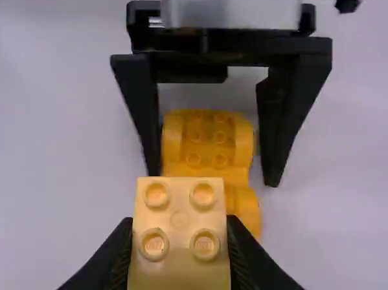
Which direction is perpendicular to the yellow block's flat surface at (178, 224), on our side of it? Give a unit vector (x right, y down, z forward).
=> [0.06, -0.45, -0.89]
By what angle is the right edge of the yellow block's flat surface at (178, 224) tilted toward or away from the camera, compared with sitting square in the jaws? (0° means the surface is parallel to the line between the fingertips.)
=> away from the camera by 2 degrees
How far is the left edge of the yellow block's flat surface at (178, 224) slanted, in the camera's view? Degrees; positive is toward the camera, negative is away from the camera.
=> 0
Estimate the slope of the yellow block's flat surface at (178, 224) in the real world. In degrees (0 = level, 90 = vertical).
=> 3 degrees
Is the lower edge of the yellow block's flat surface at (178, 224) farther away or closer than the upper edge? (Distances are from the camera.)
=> closer
